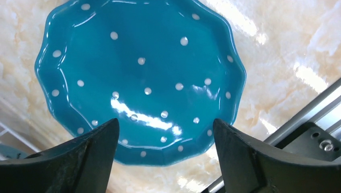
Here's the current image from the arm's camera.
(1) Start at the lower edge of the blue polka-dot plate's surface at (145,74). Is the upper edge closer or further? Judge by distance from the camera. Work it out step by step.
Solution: Normal (right, down, forward): [-0.02, 0.46, -0.89]
Result: Closer.
